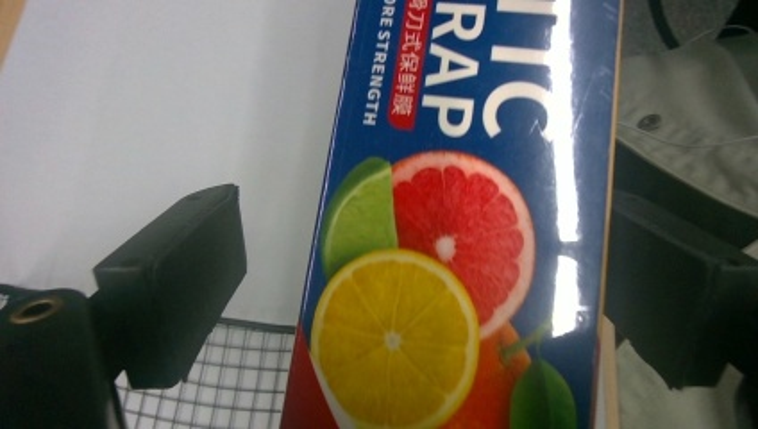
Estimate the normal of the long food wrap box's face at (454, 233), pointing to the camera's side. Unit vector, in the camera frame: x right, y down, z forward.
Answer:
[-0.15, -0.17, -0.97]
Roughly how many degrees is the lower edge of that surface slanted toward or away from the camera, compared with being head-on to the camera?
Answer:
7 degrees toward the camera
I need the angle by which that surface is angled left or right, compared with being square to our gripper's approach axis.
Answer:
10 degrees left
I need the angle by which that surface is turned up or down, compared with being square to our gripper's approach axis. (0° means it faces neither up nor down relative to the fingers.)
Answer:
27 degrees up
